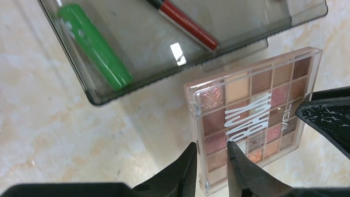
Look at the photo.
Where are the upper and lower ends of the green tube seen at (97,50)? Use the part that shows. (63,6) and (125,86)
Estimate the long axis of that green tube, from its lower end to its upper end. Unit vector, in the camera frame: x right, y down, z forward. (-0.53, -0.81, -0.25)
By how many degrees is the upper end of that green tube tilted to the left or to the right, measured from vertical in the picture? 37° left
